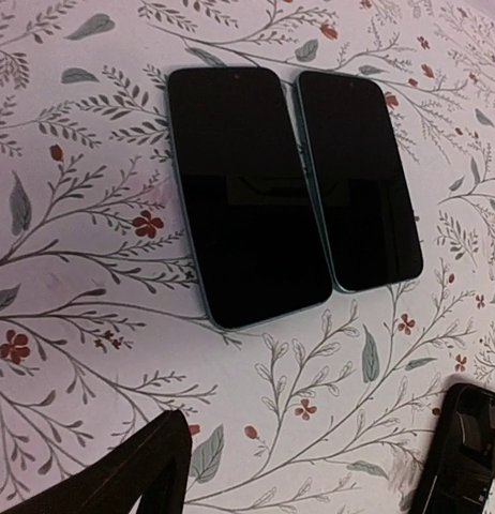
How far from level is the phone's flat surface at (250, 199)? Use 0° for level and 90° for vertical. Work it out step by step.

Normal (right, down, forward): (0.28, -0.16, -0.95)
Up: (0.29, -0.18, -0.94)
Result: 1 deg

